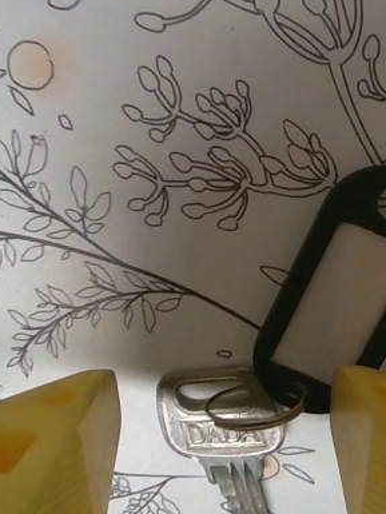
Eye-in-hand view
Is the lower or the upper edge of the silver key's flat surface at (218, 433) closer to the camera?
Upper.
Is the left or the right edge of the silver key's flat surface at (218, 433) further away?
Left.
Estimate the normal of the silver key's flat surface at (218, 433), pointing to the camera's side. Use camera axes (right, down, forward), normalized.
(-0.23, 0.37, -0.90)
